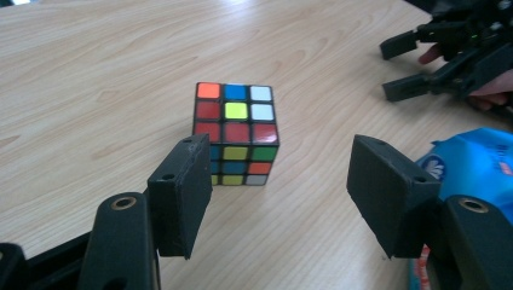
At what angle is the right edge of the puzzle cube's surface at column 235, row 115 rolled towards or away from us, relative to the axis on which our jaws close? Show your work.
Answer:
Normal (right, down, forward): x=0.13, y=-0.56, z=-0.82
Line between the fingertips: x=1.00, y=0.00, z=0.00
Result: 7° away
